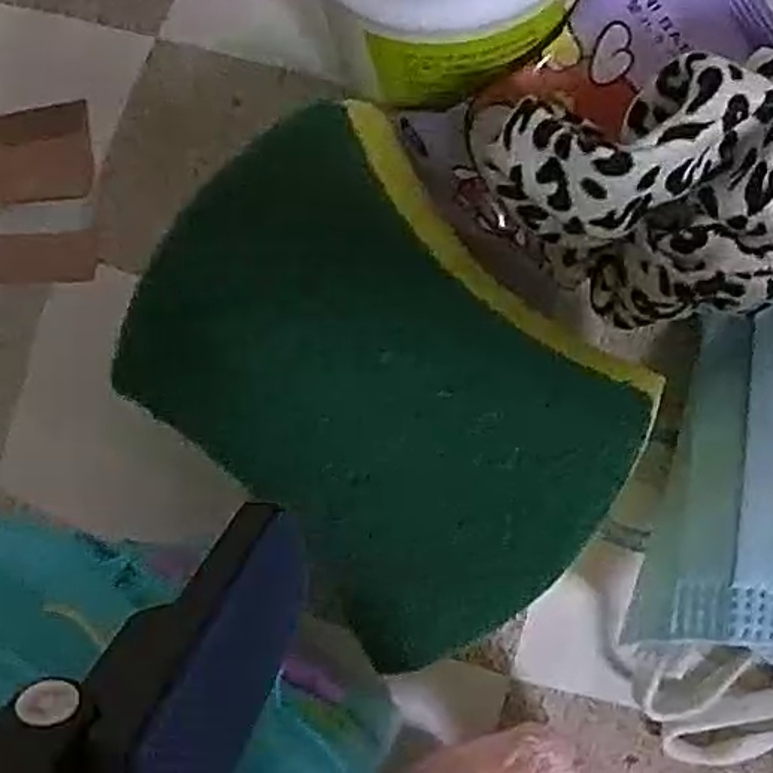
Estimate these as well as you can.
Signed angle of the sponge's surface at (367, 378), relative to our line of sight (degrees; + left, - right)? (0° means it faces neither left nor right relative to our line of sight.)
13
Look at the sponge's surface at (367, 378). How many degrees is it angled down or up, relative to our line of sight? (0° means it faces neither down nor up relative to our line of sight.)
Down by 2°
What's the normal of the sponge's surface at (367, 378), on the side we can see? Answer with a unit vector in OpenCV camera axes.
x=-0.20, y=0.05, z=-0.98
